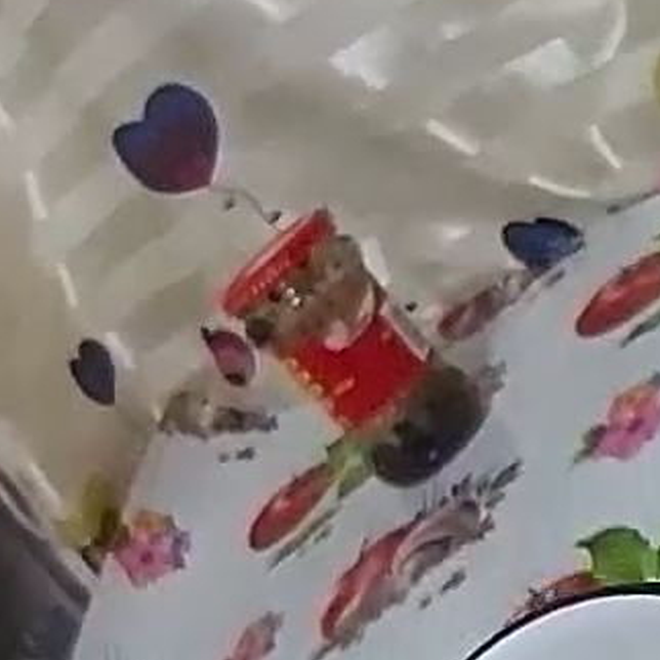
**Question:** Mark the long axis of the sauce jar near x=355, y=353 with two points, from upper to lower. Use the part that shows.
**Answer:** x=268, y=242 and x=445, y=465

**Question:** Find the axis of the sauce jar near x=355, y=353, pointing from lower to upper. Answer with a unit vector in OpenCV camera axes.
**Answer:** x=-0.63, y=-0.75, z=-0.20

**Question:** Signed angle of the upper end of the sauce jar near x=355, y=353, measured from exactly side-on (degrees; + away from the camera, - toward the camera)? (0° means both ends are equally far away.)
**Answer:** -13

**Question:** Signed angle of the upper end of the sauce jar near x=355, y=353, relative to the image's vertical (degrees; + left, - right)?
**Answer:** 38

